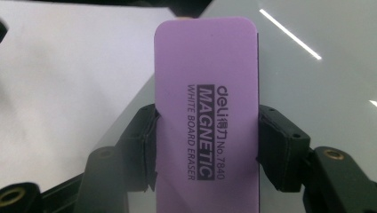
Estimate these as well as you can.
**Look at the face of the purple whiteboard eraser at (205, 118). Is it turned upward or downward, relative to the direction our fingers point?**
Up

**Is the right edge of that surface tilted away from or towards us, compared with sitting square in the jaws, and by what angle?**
Towards by 6 deg

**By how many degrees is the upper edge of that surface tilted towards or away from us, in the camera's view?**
0 deg

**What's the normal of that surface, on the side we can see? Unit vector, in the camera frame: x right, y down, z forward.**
(-0.10, -0.07, -0.99)

